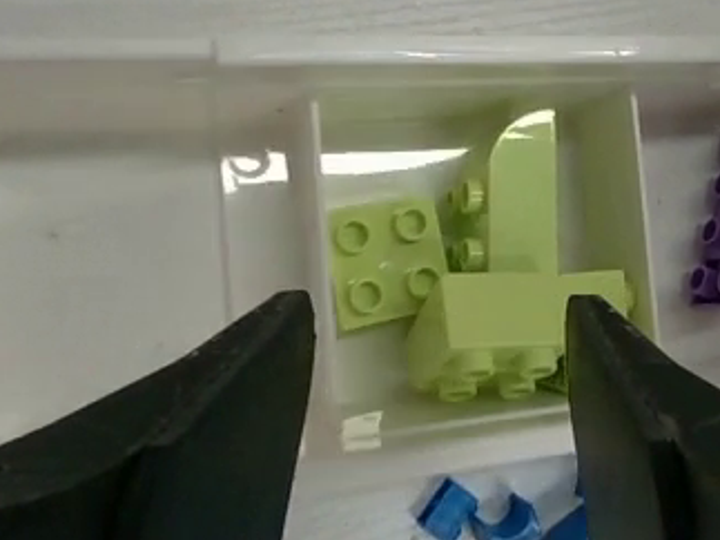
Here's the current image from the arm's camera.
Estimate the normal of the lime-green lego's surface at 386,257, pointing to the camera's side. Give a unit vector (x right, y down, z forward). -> [0.16, 0.00, -0.99]
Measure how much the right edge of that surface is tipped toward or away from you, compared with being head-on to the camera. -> 11 degrees away
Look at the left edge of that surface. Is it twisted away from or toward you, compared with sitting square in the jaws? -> toward
